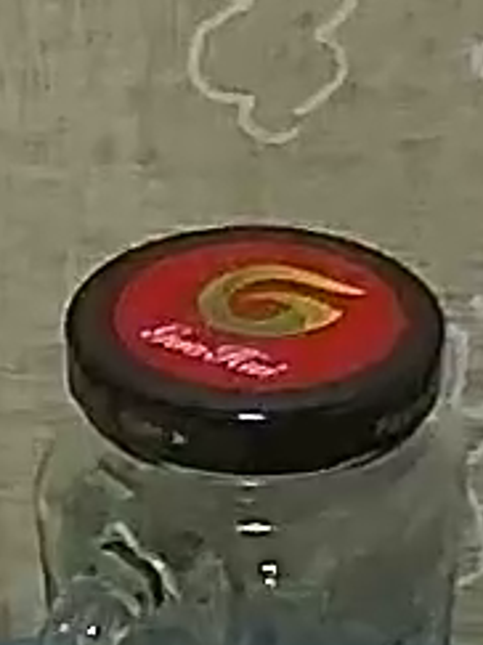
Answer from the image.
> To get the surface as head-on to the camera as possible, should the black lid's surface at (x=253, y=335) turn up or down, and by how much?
turn it 57 deg down
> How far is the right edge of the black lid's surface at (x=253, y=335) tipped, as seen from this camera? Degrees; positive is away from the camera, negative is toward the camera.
2
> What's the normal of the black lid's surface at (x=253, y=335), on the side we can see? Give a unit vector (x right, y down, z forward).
x=0.01, y=-0.84, z=-0.54
